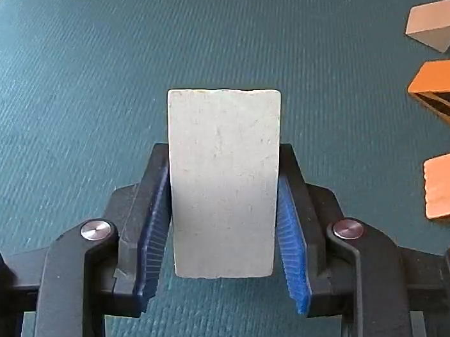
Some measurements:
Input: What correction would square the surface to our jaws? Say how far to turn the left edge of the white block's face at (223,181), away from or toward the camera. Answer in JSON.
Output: {"turn": "away", "degrees": 3}
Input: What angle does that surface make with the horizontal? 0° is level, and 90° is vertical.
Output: 46 deg
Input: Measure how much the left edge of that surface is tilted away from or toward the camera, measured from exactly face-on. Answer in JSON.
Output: {"direction": "toward", "degrees": 3}
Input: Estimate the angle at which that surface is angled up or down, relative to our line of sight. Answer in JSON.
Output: {"direction": "down", "degrees": 23}
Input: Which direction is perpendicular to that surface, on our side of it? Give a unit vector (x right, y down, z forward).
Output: [0.06, 0.35, -0.93]
